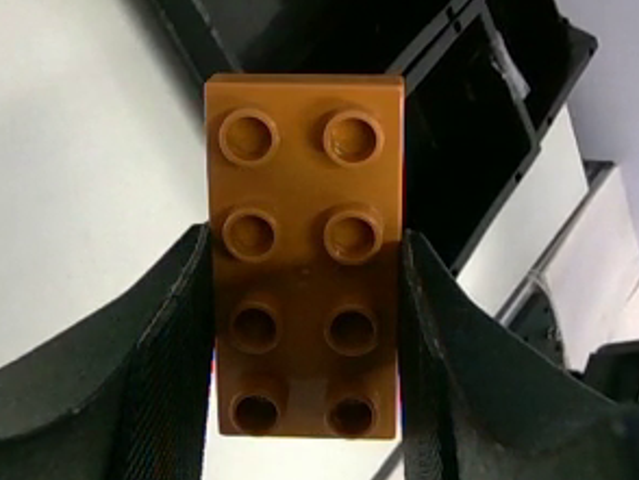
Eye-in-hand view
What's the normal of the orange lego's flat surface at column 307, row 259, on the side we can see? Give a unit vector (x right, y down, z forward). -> (-0.05, 0.32, -0.95)
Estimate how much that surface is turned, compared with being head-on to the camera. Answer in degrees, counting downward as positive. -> 20
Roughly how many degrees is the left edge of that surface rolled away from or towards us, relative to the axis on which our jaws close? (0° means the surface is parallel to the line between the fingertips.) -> away by 1°
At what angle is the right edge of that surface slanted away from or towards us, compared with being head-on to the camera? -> towards by 4°
